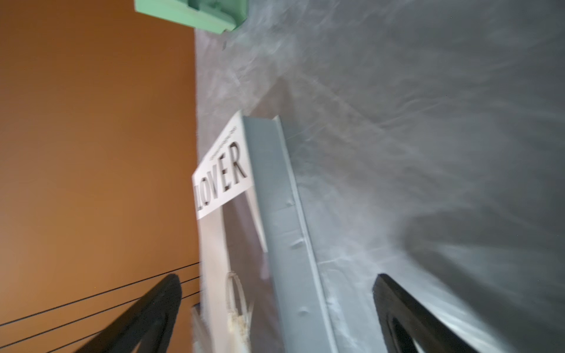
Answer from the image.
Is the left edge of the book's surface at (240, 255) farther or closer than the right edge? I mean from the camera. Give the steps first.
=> Normal (right, down, forward): x=-0.77, y=0.07, z=-0.63
Result: Farther.
